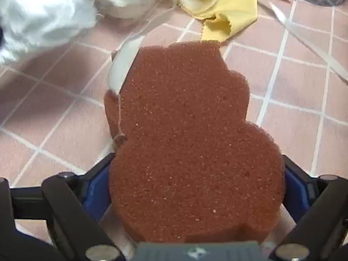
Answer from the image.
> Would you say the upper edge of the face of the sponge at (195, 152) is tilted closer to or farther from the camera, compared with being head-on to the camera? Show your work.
Normal (right, down, forward): x=-0.01, y=-0.59, z=-0.80
Result: Farther
